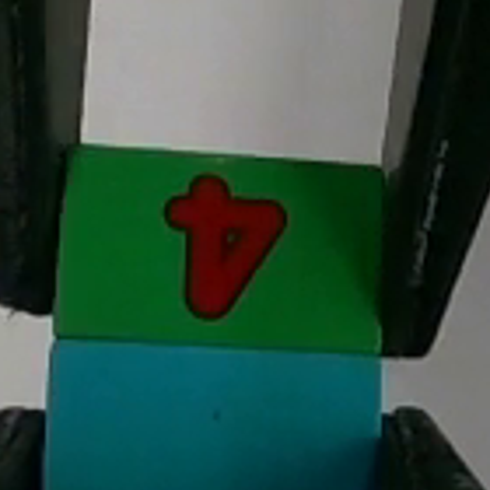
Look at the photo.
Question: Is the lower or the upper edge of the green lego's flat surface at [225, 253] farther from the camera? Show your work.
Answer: Normal (right, down, forward): [0.12, -0.27, -0.96]
Result: upper

